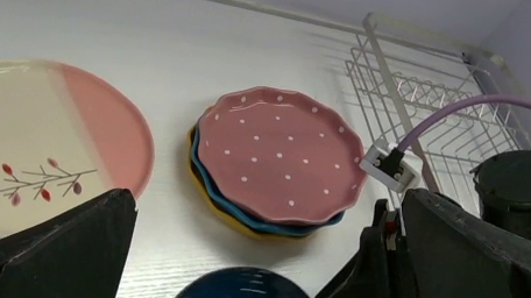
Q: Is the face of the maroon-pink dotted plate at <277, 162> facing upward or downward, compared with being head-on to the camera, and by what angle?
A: Upward by 39°
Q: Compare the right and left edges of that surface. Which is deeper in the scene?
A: The right edge
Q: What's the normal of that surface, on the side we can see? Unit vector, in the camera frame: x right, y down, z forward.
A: x=0.26, y=-0.63, z=-0.74
